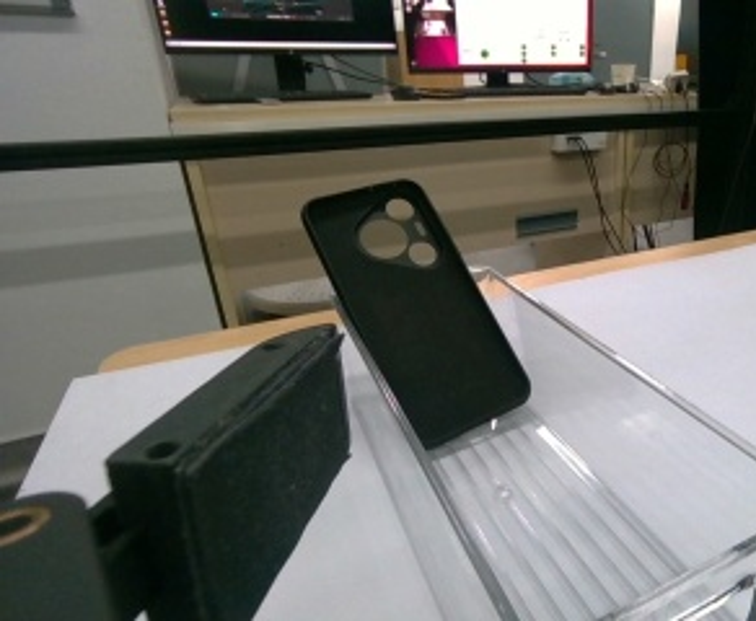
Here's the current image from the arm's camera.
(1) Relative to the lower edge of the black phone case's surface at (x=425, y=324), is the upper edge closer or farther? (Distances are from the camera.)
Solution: Farther
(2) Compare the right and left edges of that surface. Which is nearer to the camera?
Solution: Left
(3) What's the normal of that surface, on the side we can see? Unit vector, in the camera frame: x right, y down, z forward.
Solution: (0.10, -0.44, -0.89)
